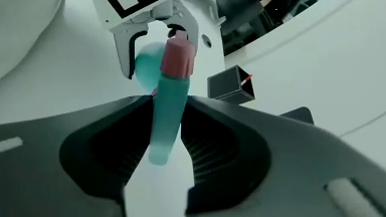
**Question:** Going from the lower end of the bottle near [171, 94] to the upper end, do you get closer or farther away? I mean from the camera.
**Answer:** Closer

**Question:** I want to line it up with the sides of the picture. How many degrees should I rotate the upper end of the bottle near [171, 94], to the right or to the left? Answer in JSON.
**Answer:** {"turn": "left", "degrees": 10}

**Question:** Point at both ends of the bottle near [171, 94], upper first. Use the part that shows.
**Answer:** [181, 31] and [158, 165]

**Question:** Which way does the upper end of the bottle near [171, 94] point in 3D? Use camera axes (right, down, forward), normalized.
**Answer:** x=0.19, y=-0.77, z=-0.61

